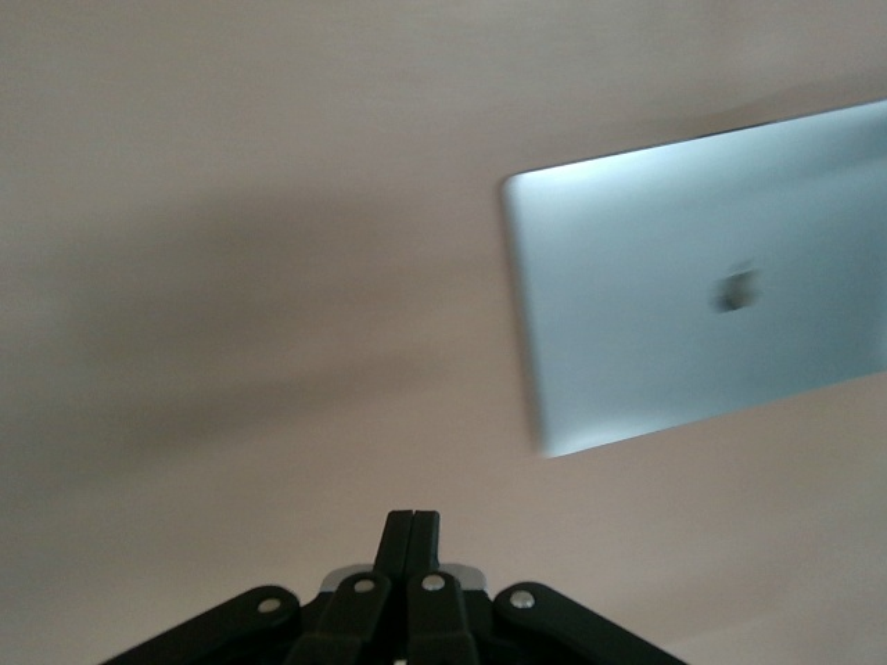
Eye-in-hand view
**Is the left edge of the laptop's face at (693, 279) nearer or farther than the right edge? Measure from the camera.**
nearer

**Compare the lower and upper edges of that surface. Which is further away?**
lower

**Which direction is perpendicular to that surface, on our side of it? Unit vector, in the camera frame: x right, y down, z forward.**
[0.17, 0.36, -0.92]

